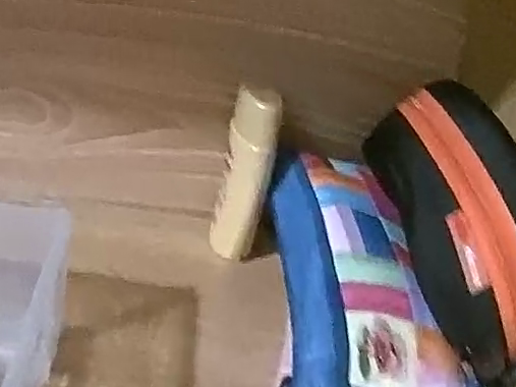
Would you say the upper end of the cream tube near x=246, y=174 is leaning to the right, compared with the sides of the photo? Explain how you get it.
Ends: upper x=260, y=87; lower x=227, y=260
Result: Yes
